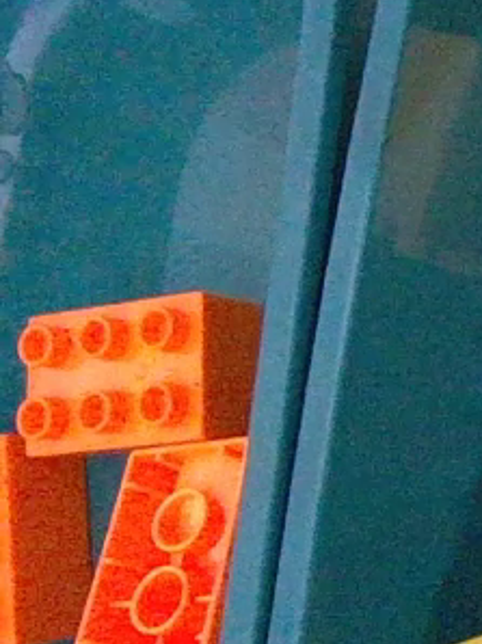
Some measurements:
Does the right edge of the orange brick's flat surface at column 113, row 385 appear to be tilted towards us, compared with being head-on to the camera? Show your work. Normal (right, down, forward): x=-0.65, y=-0.15, z=-0.75
Result: Yes.
